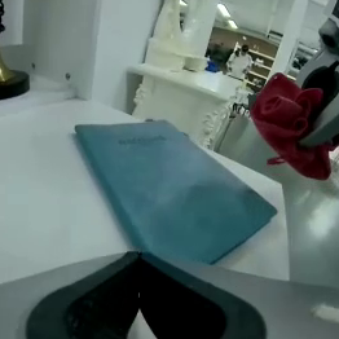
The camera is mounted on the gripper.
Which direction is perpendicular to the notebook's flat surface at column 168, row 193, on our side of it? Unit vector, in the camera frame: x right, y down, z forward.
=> [0.27, -0.78, -0.56]
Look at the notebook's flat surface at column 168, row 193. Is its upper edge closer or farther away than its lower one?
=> farther away
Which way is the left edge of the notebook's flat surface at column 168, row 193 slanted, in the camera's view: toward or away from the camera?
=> toward
